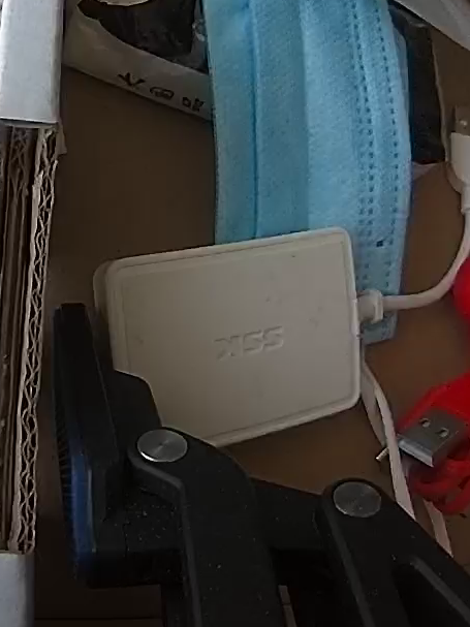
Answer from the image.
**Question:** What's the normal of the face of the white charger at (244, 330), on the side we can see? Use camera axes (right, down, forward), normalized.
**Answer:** x=0.42, y=0.04, z=-0.91

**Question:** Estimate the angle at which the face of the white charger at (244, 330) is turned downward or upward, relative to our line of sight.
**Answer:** 4° downward

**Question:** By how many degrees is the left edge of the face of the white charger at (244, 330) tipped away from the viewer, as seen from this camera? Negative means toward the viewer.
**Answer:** -26

